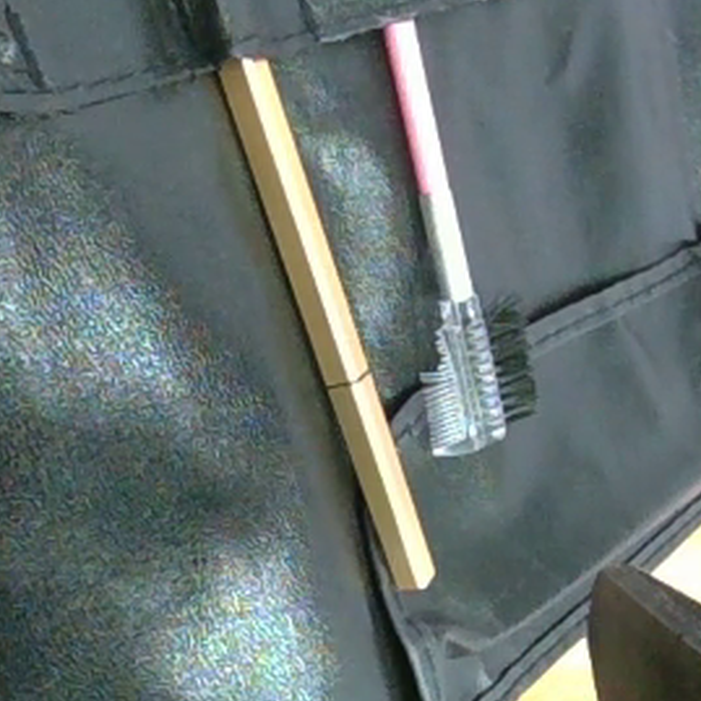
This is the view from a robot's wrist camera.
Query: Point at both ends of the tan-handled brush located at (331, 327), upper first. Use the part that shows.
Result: (239, 58) and (419, 588)
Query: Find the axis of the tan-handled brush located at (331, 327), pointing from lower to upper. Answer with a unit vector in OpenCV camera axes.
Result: x=-0.31, y=-0.92, z=-0.22
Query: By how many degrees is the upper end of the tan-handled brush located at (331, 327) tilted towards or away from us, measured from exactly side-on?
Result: 12 degrees towards us.
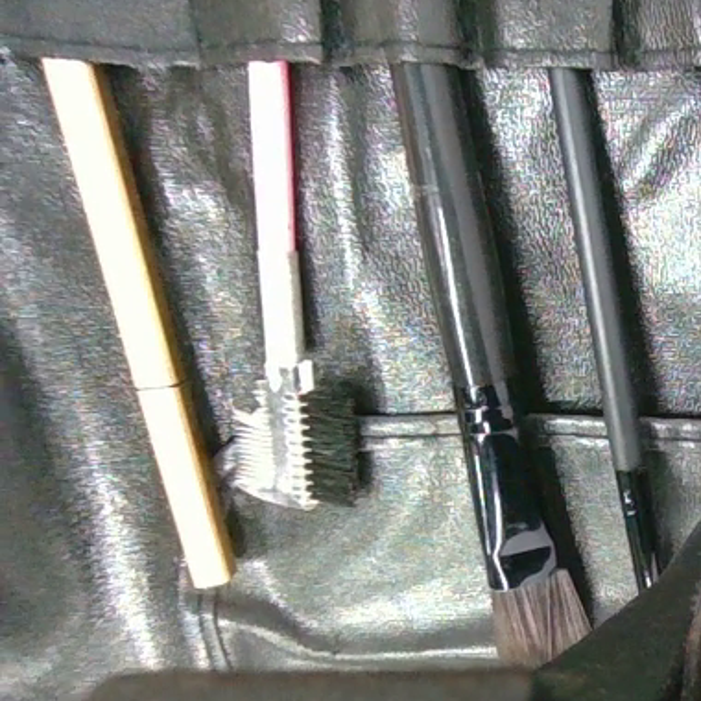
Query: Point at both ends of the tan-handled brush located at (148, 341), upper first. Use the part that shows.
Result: (68, 61) and (216, 586)
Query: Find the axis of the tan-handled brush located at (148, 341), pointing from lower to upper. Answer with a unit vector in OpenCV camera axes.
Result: x=-0.15, y=-0.97, z=-0.19
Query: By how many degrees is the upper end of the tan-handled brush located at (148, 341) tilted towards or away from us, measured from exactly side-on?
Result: 9 degrees towards us.
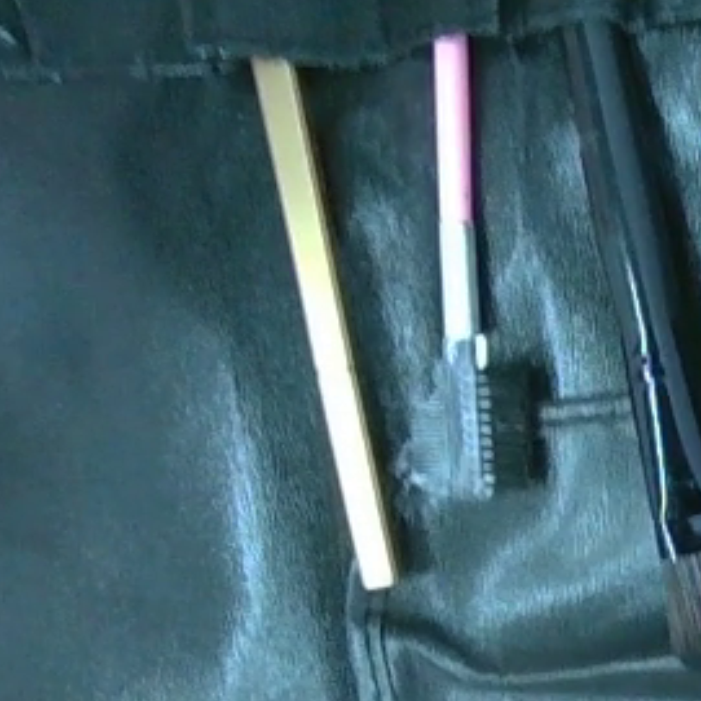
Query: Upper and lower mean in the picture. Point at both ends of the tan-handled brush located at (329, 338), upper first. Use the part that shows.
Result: (274, 61) and (380, 589)
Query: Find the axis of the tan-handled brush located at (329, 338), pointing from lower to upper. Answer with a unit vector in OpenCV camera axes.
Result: x=-0.14, y=-0.99, z=0.08
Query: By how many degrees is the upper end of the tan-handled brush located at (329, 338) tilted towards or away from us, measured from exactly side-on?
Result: 5 degrees away from us.
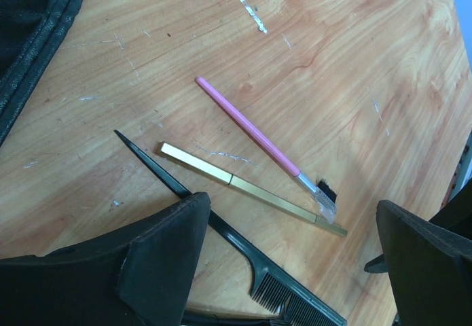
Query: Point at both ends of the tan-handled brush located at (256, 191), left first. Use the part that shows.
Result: (161, 146) and (346, 235)
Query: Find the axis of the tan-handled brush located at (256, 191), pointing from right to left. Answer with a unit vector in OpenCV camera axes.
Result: x=-0.78, y=-0.42, z=-0.47
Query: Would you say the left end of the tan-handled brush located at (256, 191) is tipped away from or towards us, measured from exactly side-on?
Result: Towards us.
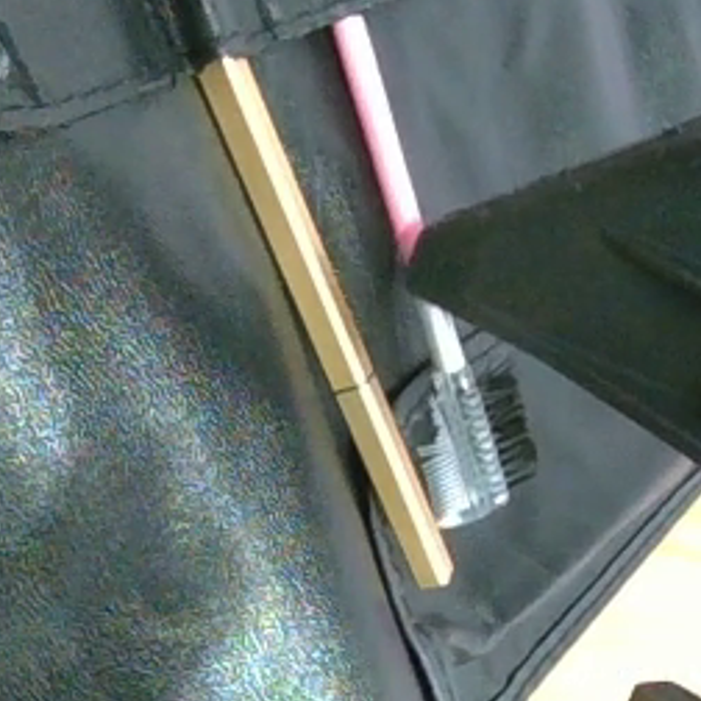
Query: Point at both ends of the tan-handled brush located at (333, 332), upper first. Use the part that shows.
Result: (218, 62) and (440, 587)
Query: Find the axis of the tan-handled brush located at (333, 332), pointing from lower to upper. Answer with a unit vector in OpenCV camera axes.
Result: x=-0.38, y=-0.89, z=-0.24
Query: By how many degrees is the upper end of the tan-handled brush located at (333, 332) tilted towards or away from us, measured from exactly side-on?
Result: 14 degrees towards us.
